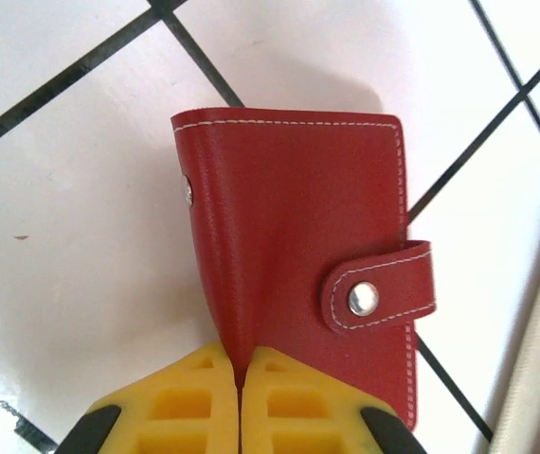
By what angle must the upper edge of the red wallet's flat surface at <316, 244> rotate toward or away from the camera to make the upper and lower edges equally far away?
turn it 6 degrees away from the camera
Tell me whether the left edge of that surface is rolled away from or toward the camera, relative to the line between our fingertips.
toward
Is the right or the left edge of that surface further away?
right
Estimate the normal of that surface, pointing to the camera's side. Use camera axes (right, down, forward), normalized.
(0.53, 0.05, -0.85)
